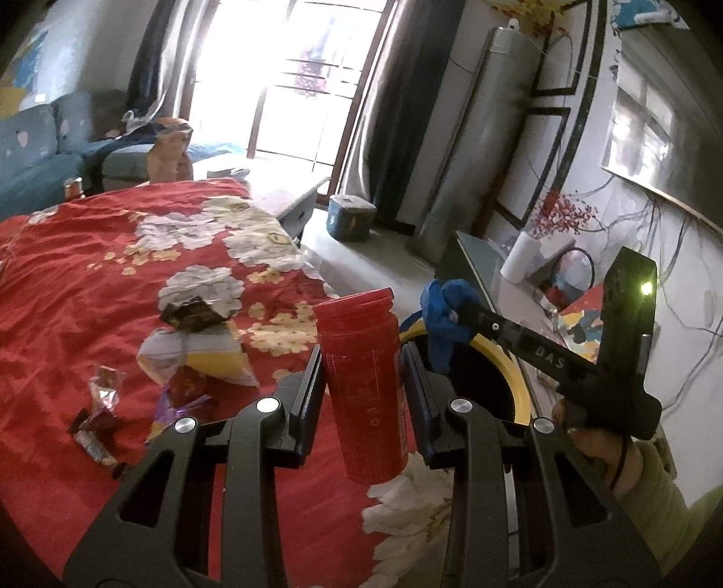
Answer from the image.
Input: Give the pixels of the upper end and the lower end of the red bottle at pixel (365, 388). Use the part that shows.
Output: (352, 292) and (379, 483)
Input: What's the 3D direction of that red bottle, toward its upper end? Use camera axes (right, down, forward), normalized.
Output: [-0.13, -0.99, -0.06]
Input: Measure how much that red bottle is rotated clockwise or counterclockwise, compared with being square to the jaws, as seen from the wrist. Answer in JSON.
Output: {"direction": "counterclockwise", "degrees": 8}
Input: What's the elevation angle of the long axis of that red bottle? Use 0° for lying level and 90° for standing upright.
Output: 50 deg
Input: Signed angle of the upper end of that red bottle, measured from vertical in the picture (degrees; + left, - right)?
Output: 8
